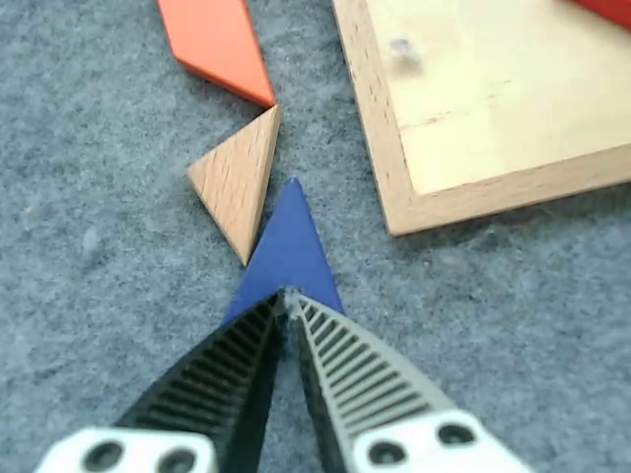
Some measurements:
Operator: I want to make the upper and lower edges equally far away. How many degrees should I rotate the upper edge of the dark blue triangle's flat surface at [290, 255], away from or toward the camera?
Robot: turn it 2° toward the camera
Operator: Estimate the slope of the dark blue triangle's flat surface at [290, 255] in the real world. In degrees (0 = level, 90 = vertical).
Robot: 2°
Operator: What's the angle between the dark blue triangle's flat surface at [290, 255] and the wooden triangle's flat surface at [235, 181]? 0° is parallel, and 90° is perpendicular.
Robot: 2°
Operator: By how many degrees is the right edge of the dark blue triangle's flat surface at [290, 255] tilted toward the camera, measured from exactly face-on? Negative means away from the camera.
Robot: 10
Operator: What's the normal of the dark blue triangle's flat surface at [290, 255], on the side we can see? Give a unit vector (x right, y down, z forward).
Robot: x=-0.11, y=-0.08, z=-0.99
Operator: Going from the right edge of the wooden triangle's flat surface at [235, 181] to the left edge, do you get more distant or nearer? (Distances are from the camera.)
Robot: more distant
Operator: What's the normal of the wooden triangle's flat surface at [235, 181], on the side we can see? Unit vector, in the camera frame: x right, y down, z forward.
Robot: x=-0.11, y=-0.05, z=-0.99
